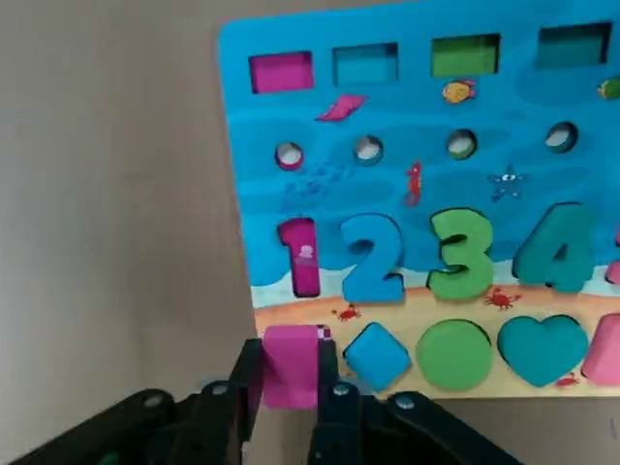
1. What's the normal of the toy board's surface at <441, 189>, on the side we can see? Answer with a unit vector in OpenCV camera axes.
x=-0.09, y=0.28, z=-0.96
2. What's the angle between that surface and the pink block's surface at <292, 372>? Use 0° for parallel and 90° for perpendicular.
6°
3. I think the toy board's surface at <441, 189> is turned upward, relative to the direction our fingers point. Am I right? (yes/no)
No
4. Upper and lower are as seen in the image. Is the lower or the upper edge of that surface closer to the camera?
The upper edge
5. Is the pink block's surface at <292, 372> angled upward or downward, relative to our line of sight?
Downward
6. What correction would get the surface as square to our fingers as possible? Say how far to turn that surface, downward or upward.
Turn it 6° upward
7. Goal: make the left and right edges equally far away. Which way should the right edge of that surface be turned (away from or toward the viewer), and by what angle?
Turn it 3° away from the viewer
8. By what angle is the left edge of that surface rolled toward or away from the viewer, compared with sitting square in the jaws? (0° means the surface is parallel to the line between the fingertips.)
1° toward the viewer
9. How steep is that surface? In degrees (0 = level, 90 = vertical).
5°
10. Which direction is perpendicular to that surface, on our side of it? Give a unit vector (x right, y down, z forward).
x=-0.01, y=0.22, z=-0.98
